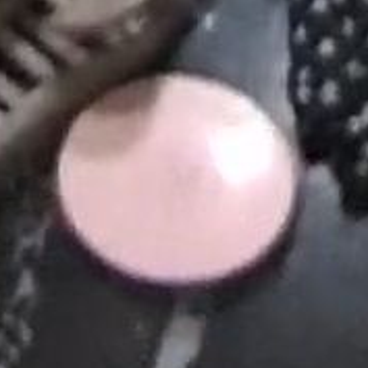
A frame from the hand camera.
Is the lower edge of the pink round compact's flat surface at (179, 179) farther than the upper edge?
no
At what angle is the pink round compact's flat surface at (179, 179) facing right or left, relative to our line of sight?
left by 7°
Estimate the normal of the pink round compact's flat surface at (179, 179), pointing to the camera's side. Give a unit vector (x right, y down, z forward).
[-0.11, -0.20, -0.97]
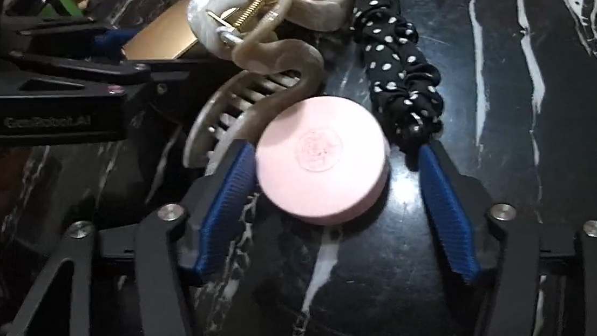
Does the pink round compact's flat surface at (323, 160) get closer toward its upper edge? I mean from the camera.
no
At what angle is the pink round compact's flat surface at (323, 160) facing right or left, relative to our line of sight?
left by 14°
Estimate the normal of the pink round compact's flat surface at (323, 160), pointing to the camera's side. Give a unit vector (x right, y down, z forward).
[-0.30, -0.30, -0.91]
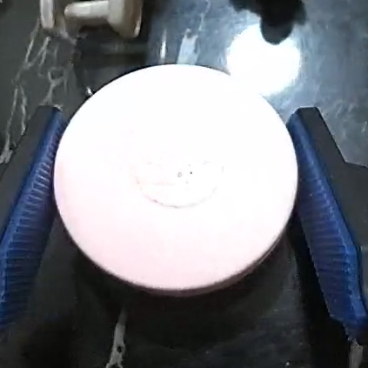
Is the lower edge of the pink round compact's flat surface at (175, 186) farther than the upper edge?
no
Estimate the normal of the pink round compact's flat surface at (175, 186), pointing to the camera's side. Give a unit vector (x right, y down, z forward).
[0.00, -0.26, -0.96]
